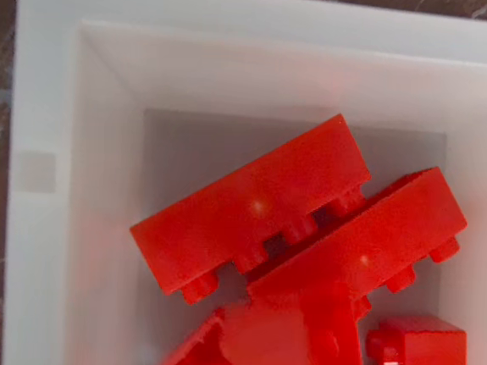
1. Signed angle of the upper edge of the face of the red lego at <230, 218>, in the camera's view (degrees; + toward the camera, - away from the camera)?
-1
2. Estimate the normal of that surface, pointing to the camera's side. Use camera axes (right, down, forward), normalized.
[-0.01, -0.07, -1.00]
